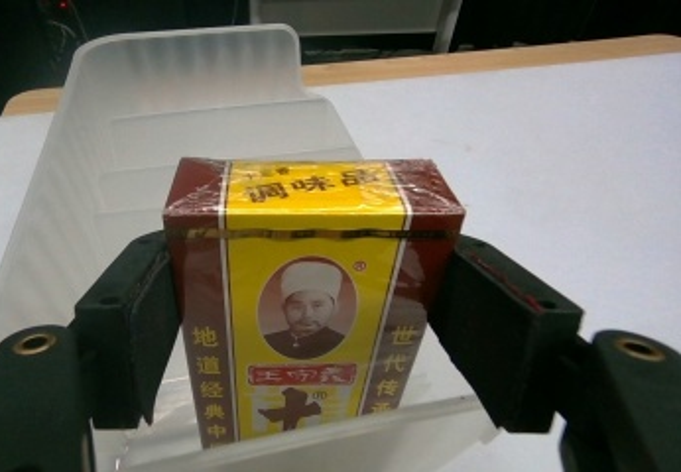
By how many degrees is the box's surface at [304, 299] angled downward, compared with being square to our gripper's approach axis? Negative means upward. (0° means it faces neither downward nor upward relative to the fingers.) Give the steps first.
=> Normal (right, down, forward): x=0.17, y=0.55, z=-0.82
Fingers: x=-0.17, y=-0.30, z=0.94
Result: 16
